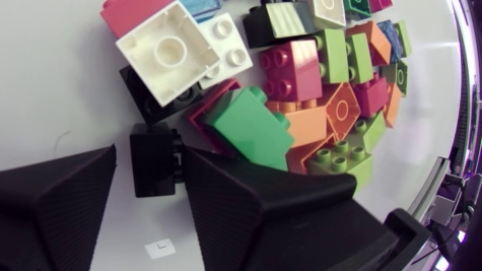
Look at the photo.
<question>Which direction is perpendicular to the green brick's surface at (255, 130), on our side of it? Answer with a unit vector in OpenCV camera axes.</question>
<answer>(0.36, 0.13, -0.93)</answer>
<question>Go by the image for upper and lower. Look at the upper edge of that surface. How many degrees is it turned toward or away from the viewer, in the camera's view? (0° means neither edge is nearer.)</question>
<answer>Toward by 6 degrees.</answer>
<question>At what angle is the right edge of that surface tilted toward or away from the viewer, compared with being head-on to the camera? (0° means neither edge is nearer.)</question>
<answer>Away by 25 degrees.</answer>
